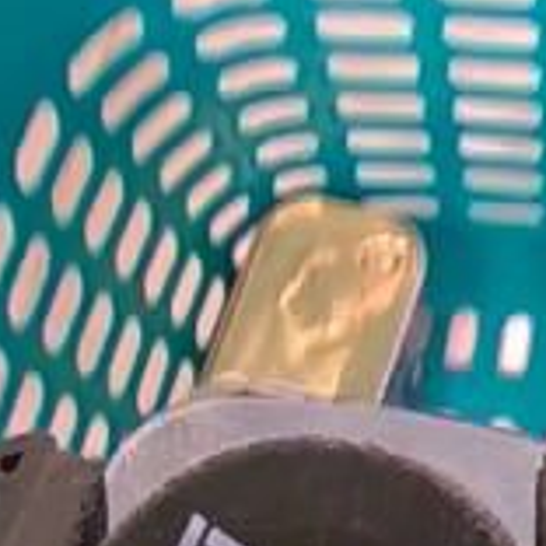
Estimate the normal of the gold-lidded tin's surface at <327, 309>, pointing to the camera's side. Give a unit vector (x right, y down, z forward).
x=-0.23, y=-0.39, z=-0.89
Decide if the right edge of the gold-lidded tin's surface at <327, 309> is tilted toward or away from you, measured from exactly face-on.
Toward.
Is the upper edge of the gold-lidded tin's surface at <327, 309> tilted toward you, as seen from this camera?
No.
